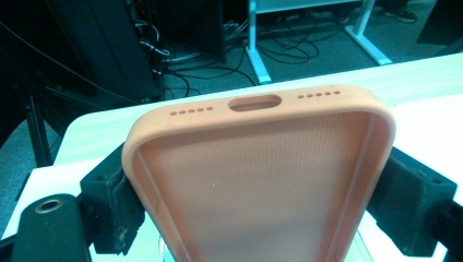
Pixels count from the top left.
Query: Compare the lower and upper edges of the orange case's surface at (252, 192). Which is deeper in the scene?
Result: lower
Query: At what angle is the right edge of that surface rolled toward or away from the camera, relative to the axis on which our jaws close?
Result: away by 3 degrees
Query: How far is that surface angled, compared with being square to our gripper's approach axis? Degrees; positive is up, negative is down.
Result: -16
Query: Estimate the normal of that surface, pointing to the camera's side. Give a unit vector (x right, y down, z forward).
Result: (0.04, 0.55, -0.83)
